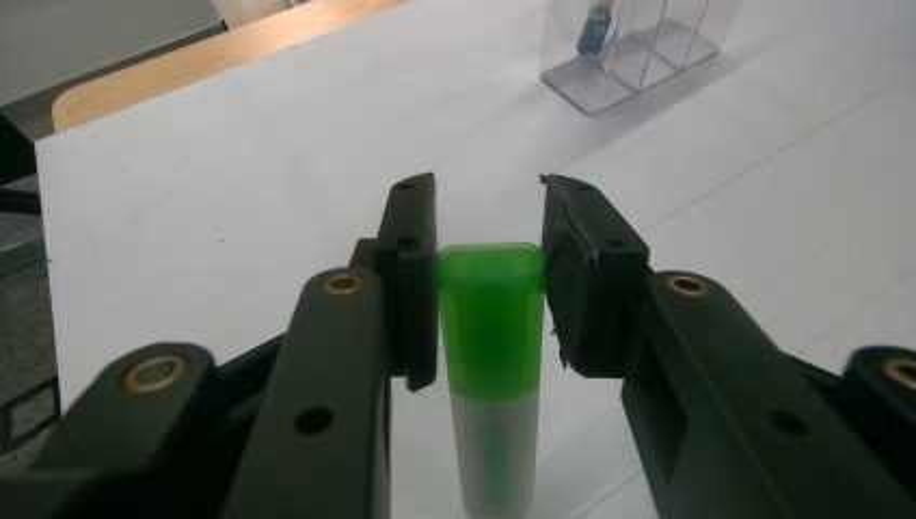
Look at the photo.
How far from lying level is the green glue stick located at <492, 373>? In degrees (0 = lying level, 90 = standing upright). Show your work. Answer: Ends: upper <487, 245>; lower <498, 517>
Axis, lower to upper (right, down, forward): (-0.07, -0.88, -0.47)
Up: (-0.06, -0.55, -0.84)
Result: 62°
